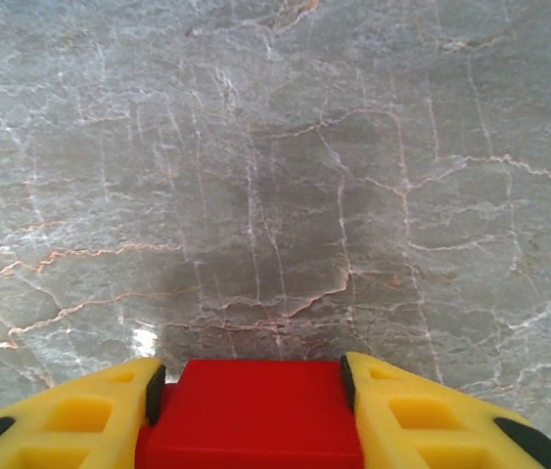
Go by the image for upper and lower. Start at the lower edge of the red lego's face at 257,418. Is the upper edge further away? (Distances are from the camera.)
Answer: yes
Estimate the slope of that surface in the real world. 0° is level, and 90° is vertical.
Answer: 87 degrees
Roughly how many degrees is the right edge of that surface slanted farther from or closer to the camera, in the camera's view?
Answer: closer to the camera by 3 degrees
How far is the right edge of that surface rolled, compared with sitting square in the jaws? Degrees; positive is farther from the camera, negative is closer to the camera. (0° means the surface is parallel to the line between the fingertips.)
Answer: -2
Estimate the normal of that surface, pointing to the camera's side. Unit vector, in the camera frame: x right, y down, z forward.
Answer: [-0.03, -0.97, -0.24]
